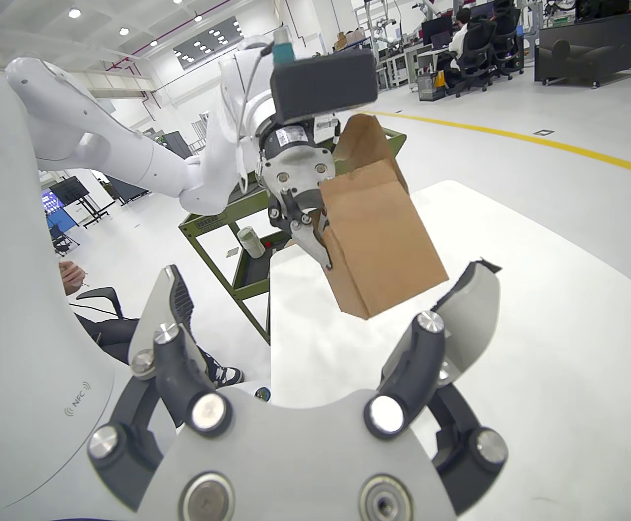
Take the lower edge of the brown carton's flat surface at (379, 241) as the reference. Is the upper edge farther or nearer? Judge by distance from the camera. Farther.
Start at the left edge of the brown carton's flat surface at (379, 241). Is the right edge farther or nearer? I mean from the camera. Farther.
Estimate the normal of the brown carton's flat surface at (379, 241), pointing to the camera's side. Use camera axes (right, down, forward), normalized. (0.09, -0.14, -0.99)
